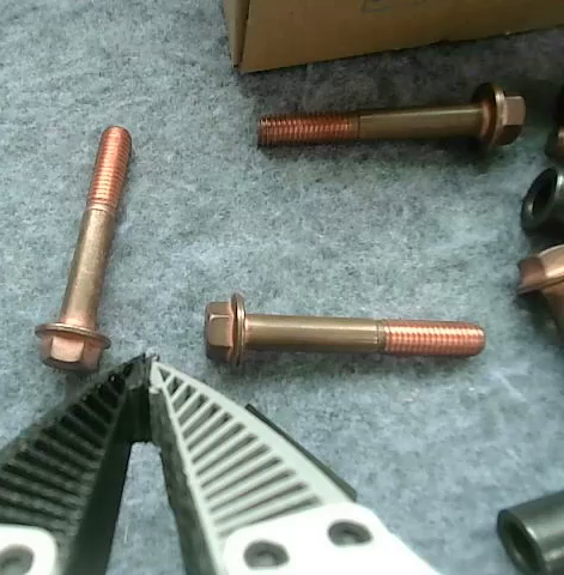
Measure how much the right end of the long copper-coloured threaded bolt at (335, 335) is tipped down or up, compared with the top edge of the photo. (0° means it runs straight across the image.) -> down by 2 deg
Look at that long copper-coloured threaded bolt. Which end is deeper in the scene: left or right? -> the right end
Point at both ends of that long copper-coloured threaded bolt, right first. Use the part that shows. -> (484, 341) and (205, 331)
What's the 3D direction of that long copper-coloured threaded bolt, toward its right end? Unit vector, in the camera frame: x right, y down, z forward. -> (0.97, 0.04, 0.24)
